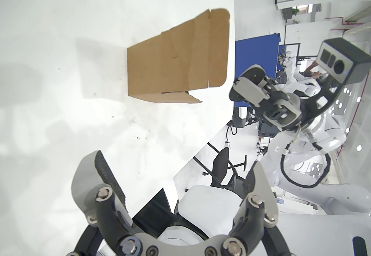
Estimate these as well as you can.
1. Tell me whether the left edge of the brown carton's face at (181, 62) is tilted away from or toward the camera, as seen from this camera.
Away from the camera
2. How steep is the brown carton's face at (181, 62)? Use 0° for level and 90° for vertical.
89 degrees
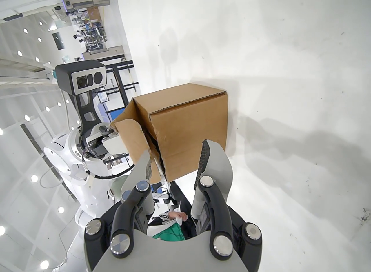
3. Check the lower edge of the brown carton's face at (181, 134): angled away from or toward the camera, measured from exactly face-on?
Away from the camera
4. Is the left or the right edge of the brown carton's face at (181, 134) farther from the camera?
The right edge
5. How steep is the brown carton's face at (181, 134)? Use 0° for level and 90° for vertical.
87 degrees
